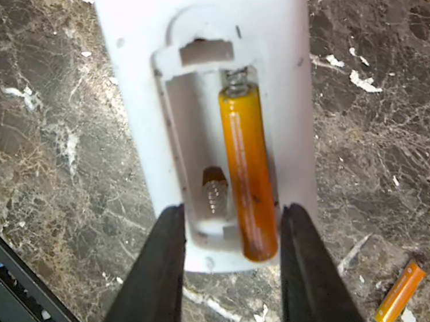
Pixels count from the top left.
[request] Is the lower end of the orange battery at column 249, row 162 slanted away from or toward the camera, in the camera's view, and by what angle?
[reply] Away by 35 degrees.
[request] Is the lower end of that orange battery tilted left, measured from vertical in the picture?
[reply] No.
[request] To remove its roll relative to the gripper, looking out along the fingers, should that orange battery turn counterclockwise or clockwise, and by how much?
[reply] Turn it clockwise by 9 degrees.
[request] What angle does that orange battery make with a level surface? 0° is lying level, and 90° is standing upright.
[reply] 13 degrees.
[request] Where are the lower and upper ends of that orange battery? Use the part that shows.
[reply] column 264, row 261 and column 236, row 76
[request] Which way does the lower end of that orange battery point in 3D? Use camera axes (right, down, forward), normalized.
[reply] x=0.17, y=0.82, z=0.54
